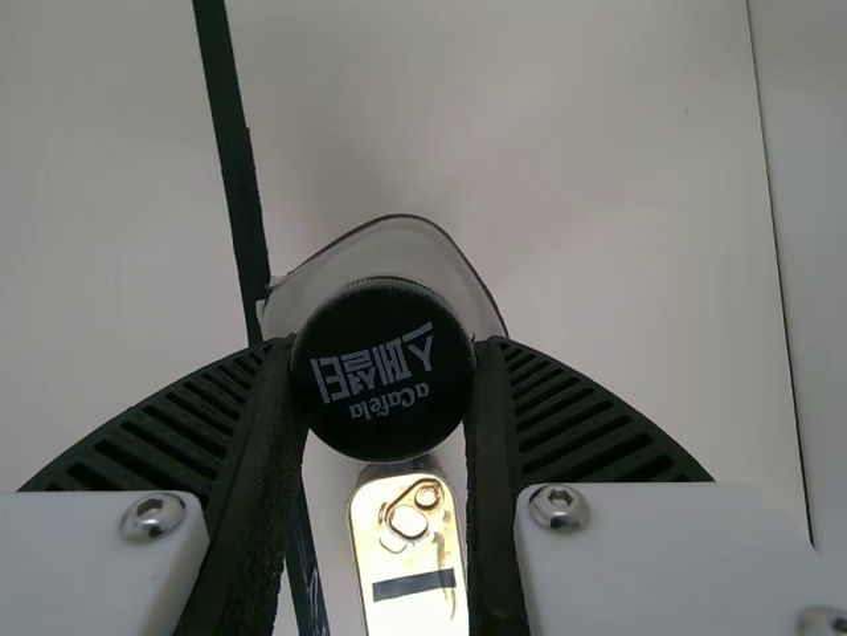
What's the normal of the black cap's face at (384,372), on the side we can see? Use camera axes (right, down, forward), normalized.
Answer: (0.04, 0.18, -0.98)
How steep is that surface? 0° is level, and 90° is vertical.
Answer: 8°
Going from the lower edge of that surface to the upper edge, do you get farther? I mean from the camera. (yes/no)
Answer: no
